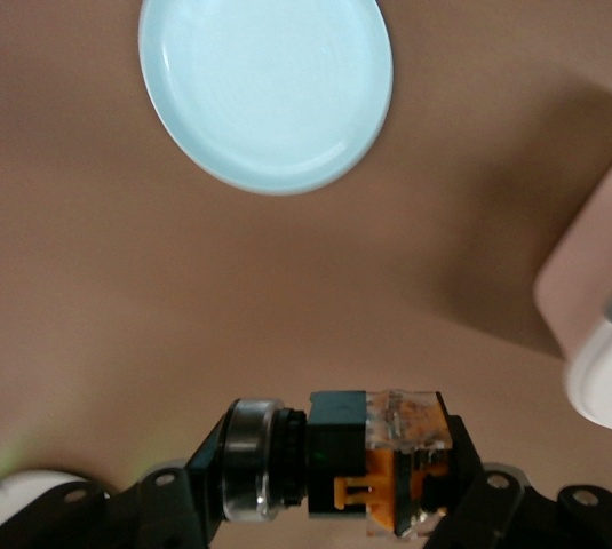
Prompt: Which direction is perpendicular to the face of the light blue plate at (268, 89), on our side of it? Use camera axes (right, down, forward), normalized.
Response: x=-0.04, y=0.44, z=-0.89

